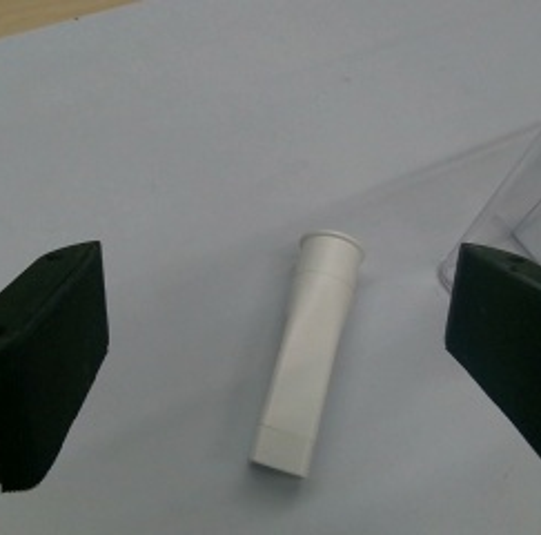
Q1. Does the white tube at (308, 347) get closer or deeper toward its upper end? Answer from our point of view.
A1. Deeper

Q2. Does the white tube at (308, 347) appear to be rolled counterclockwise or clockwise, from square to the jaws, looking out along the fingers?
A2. Clockwise

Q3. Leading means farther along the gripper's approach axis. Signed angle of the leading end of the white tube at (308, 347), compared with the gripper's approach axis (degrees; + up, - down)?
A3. 48

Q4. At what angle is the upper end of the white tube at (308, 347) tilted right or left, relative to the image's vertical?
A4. Right by 13 deg

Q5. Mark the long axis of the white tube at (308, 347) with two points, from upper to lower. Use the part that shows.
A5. (336, 232) and (279, 470)

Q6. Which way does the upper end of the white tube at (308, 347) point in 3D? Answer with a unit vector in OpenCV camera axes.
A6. x=0.25, y=-0.88, z=0.41

